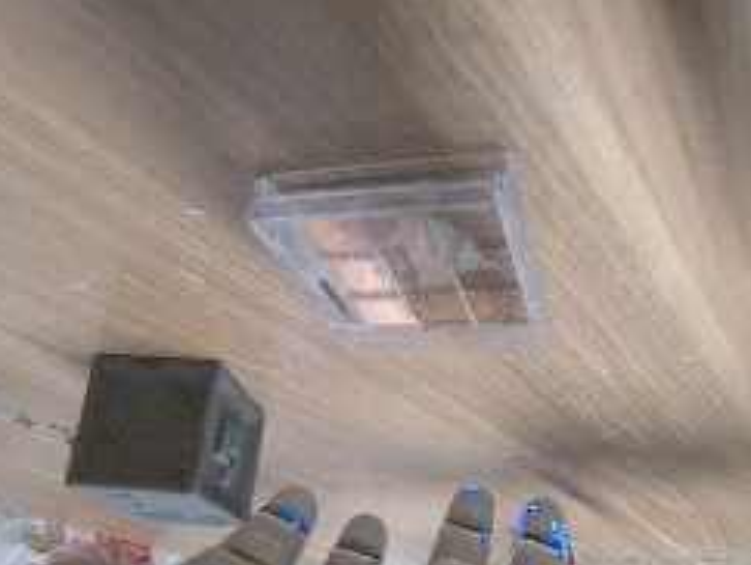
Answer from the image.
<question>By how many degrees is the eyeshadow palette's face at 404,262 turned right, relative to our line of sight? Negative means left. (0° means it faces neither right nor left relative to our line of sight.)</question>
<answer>-9</answer>
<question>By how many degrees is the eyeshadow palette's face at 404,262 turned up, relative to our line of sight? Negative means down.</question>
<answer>-55</answer>
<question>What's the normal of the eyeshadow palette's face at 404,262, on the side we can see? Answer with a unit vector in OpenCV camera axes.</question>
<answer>x=-0.10, y=0.84, z=-0.54</answer>
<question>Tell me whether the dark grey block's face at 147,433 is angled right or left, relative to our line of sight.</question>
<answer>left</answer>
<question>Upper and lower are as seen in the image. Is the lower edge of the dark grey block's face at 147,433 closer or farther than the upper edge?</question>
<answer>closer</answer>
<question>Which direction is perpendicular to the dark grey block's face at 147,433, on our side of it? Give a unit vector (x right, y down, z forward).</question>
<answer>x=-0.15, y=-0.57, z=-0.81</answer>
